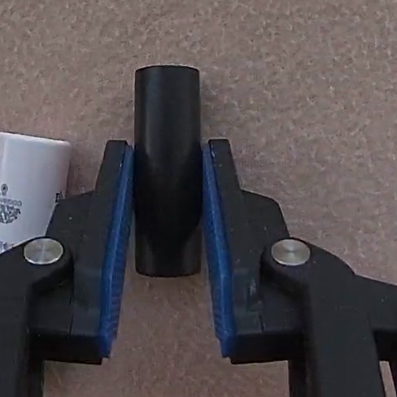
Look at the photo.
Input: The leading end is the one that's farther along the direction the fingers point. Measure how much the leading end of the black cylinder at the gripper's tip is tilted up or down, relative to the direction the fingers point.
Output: Up by 61 deg
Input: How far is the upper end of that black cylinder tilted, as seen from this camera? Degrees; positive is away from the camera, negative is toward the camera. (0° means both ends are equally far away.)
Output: -2
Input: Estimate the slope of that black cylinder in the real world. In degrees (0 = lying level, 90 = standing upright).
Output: 3 deg
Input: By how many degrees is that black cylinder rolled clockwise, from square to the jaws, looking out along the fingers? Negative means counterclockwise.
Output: 2
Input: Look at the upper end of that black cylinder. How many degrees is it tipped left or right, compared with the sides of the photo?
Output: Right by 2 deg
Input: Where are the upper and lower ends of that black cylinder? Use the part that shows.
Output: (171,65) and (165,276)
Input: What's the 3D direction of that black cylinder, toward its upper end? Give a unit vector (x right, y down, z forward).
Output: (0.02, -1.00, -0.09)
